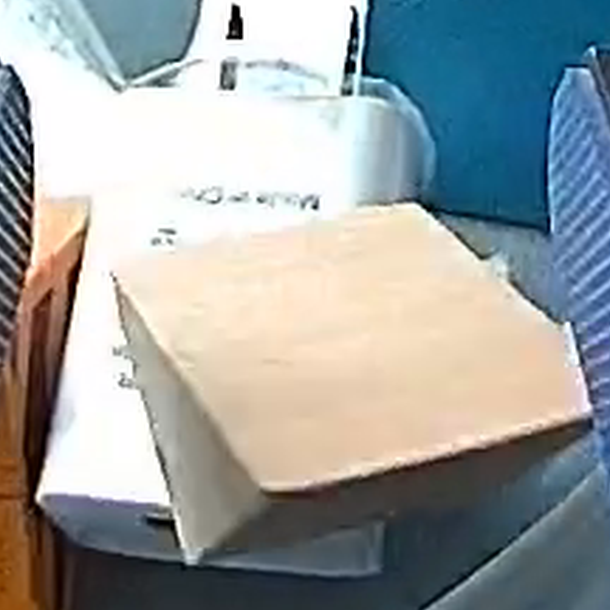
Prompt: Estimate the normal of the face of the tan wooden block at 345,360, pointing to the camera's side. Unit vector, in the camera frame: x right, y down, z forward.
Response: [-0.02, -0.75, -0.66]

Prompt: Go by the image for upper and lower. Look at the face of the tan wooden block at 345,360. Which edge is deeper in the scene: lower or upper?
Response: the upper edge

